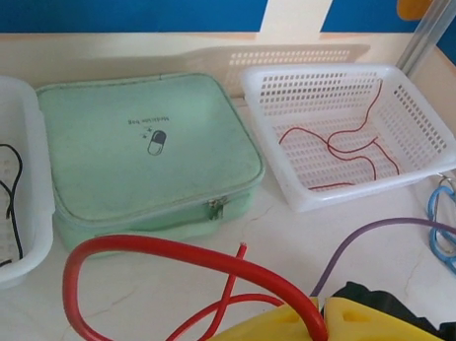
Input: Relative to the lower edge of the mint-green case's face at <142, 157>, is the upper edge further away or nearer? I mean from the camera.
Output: further away
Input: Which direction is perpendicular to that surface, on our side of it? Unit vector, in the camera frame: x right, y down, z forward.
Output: [0.17, -0.58, -0.80]
